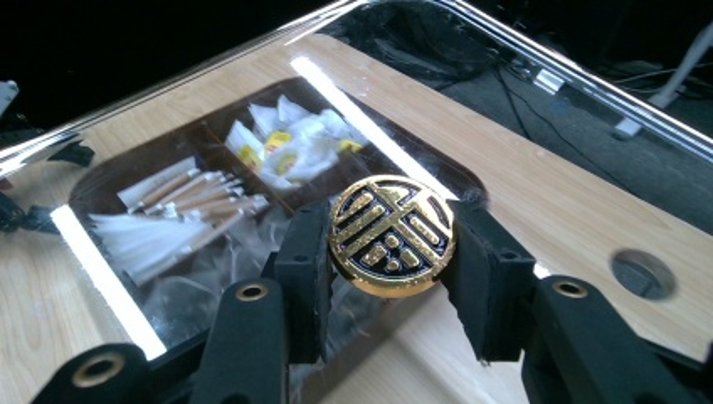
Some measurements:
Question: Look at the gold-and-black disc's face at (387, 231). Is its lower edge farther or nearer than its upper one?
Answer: Nearer.

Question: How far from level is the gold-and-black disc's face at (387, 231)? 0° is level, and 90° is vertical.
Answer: 10 degrees.

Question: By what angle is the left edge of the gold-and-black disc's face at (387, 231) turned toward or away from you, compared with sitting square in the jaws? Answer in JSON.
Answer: {"direction": "away", "degrees": 4}

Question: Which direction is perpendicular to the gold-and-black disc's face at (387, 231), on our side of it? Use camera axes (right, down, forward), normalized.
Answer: [-0.07, -0.51, -0.85]

